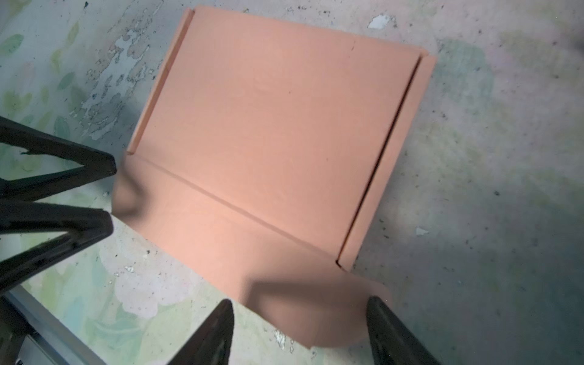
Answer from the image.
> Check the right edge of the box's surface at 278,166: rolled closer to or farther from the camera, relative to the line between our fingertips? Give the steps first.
Normal (right, down, forward): [-0.26, -0.17, -0.95]
Line between the fingertips: [1.00, 0.00, -0.01]
Result: Closer to the camera.
